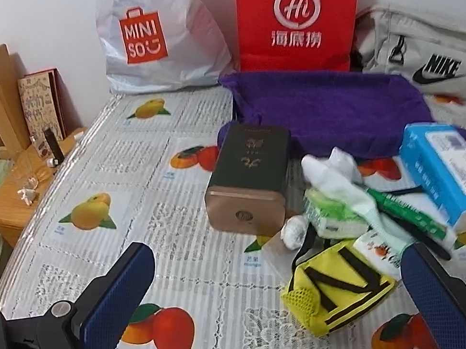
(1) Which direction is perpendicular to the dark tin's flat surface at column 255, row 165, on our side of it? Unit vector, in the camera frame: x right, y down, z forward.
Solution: (-0.07, -0.71, -0.70)
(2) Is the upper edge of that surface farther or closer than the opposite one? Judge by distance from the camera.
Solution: Farther
